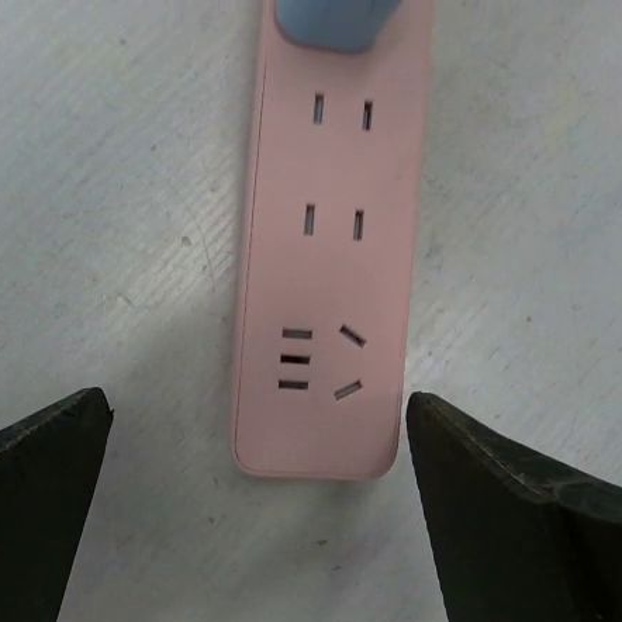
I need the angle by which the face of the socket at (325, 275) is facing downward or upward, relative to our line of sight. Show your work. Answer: Normal (right, down, forward): (0.20, -0.04, -0.98)
Result: up by 6 degrees
